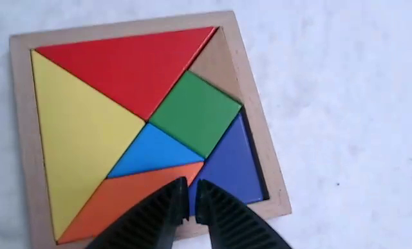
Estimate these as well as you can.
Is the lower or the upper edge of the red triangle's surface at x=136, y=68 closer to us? lower
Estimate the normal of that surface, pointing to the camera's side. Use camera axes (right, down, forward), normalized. [0.04, -0.37, -0.93]
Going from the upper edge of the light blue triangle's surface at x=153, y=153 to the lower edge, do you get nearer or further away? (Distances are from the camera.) nearer
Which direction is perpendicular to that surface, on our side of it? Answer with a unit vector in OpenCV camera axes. [0.05, -0.33, -0.94]
